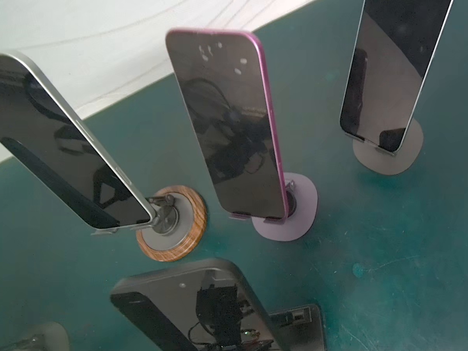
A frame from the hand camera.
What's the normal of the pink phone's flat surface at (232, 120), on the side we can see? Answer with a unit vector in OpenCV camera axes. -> [-0.48, 0.51, -0.71]
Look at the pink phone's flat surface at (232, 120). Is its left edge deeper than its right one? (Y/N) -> Y
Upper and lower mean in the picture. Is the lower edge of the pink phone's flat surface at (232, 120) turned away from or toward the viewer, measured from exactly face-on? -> away
